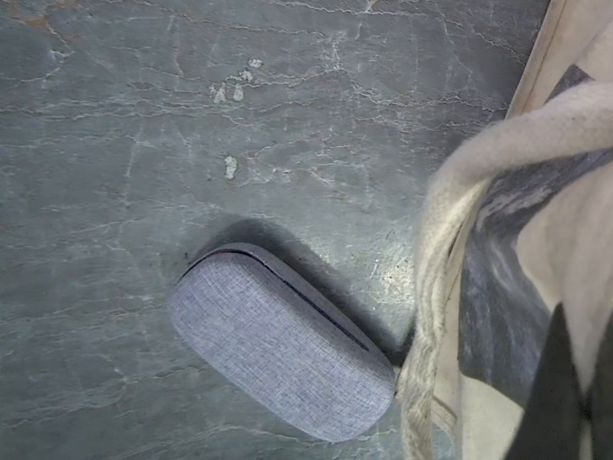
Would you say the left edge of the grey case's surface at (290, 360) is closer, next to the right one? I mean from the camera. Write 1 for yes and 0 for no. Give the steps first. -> Normal (right, down, forward): x=-0.38, y=0.47, z=-0.80
Result: 0
